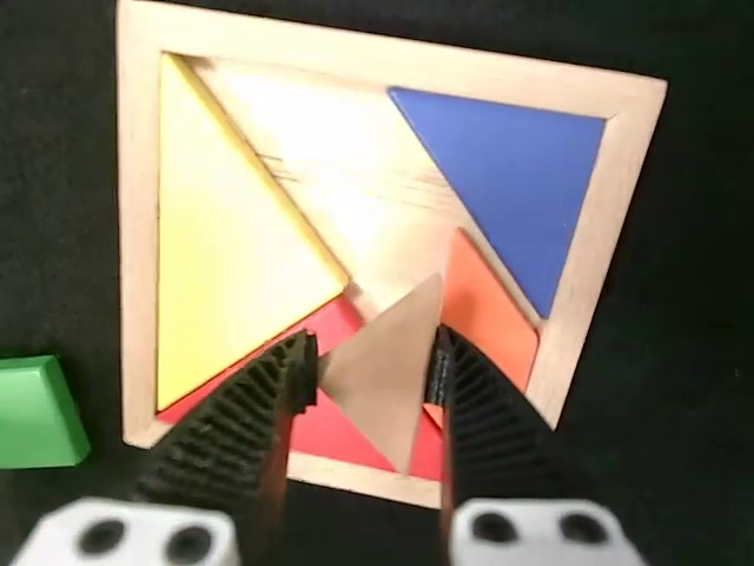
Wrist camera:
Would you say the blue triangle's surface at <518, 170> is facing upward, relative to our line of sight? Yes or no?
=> No.
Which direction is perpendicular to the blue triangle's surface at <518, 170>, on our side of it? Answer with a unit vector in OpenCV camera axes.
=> [-0.13, 0.39, -0.91]
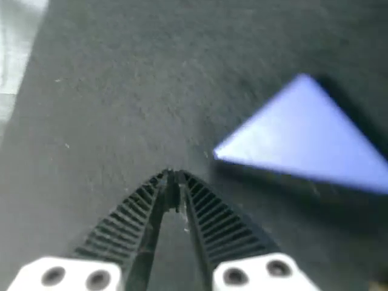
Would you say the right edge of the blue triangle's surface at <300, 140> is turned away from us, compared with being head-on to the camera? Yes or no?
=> No.
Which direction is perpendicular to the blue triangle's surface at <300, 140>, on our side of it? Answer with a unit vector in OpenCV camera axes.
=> [-0.62, 0.17, -0.77]
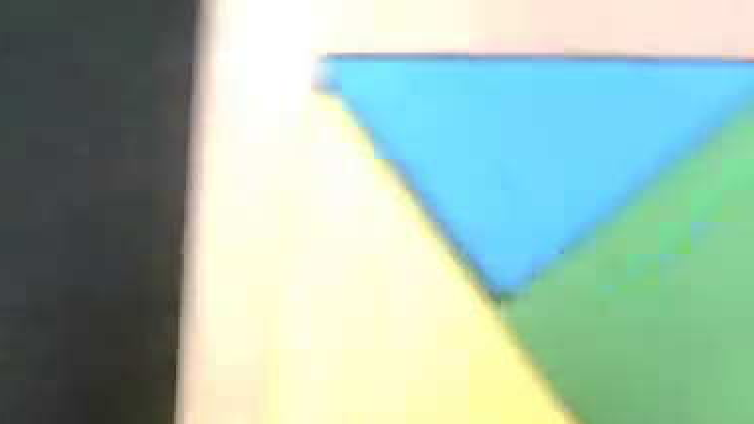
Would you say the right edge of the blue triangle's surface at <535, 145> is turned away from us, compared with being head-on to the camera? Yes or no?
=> Yes.
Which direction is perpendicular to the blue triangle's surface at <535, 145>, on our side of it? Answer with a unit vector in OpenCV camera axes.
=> [0.27, 0.14, -0.95]
